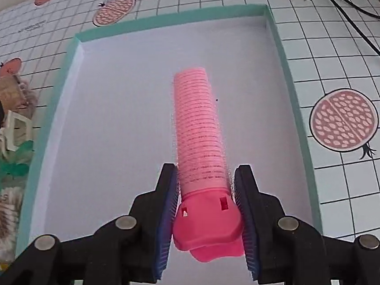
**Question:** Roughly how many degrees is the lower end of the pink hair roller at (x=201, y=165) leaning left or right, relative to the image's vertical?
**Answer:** 8° right.

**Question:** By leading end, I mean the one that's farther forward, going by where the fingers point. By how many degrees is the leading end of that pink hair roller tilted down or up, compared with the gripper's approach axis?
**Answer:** 26° up.

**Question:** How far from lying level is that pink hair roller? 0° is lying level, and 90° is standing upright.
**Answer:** 13°.

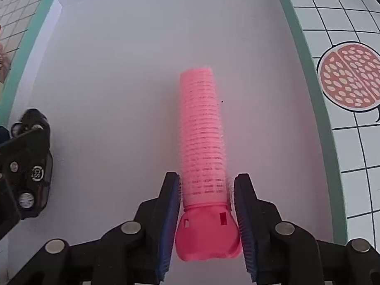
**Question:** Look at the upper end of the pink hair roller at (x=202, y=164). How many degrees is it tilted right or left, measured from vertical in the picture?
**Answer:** 5° left.

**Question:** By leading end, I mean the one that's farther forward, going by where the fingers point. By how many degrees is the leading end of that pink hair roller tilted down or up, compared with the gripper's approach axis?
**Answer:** 36° up.

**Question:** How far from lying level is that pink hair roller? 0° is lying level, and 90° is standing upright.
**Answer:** 12°.

